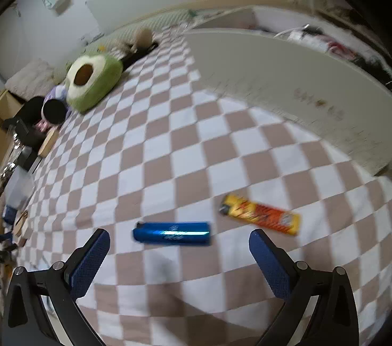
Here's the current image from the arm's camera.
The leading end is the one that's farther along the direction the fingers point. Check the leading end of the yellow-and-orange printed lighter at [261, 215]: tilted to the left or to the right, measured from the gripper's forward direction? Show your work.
Ends: left [222, 201]; right [300, 228]
Axis, right to left (right, down, forward): x=-0.88, y=-0.26, z=0.40
Fingers: x=-0.09, y=-0.20, z=0.98
Result: To the left.
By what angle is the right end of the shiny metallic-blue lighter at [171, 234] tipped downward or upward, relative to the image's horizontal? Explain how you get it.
Ends: right [211, 234]; left [131, 232]
Result: 1 degree downward.
